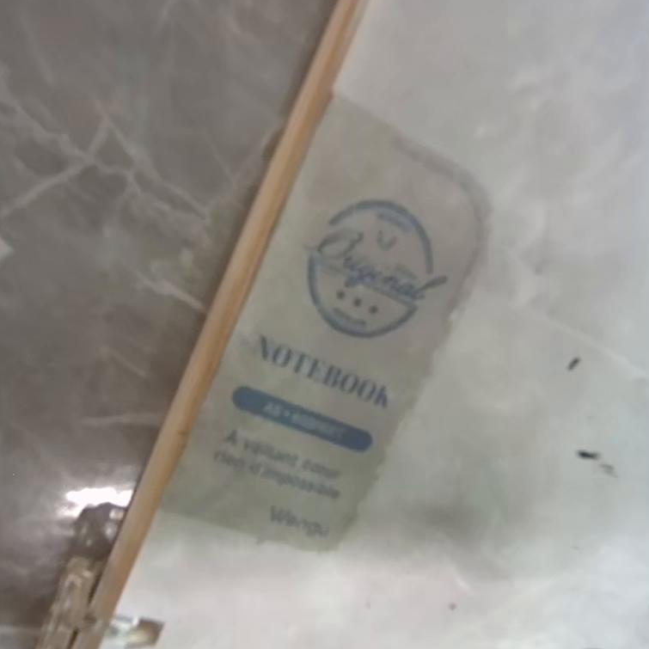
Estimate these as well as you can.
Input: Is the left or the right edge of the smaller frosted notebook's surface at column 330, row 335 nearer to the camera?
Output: Left.
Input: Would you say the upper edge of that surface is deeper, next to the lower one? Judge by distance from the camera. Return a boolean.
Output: False
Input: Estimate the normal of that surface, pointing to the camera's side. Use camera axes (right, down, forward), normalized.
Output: x=0.22, y=0.29, z=-0.93
